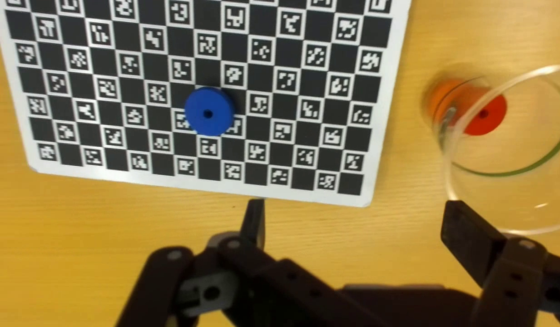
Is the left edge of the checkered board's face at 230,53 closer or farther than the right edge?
Farther

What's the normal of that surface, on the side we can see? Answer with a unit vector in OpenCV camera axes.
x=-0.09, y=0.37, z=-0.92

